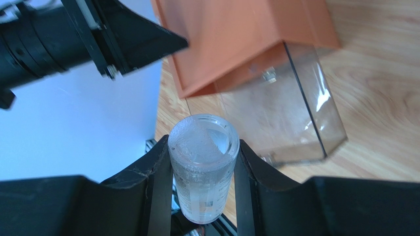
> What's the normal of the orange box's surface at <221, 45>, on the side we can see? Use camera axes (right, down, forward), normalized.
x=-0.76, y=0.14, z=-0.64
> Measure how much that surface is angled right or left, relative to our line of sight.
46 deg left
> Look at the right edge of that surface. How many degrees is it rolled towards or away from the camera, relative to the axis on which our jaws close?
49 deg towards
